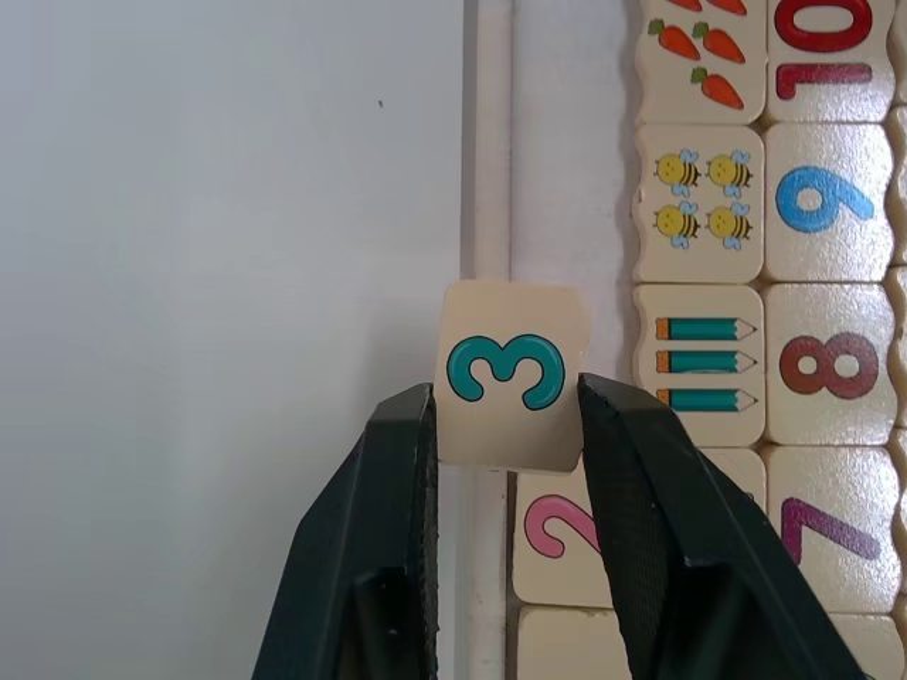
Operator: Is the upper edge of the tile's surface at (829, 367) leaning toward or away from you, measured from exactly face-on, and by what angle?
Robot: 0°
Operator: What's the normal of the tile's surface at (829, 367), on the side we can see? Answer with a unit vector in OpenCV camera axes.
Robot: x=-0.04, y=-0.04, z=-1.00
